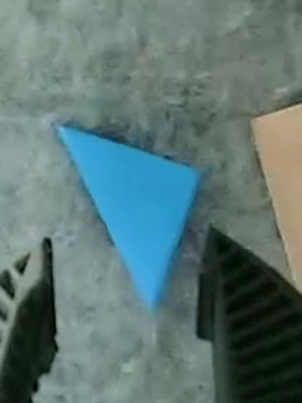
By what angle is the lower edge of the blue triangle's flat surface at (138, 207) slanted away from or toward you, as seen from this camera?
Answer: away from me by 5°
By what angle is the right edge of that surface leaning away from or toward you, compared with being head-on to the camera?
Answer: toward me by 1°
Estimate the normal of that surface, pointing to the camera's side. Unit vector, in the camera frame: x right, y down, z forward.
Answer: x=0.00, y=0.07, z=-1.00
